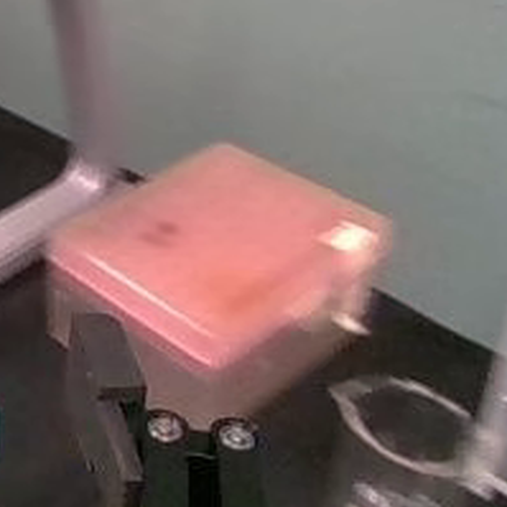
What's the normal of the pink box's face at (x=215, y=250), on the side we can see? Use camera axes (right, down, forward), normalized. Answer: [0.14, -0.79, -0.60]
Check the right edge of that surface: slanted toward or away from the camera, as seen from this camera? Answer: Away from the camera.
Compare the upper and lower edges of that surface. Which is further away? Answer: The upper edge.
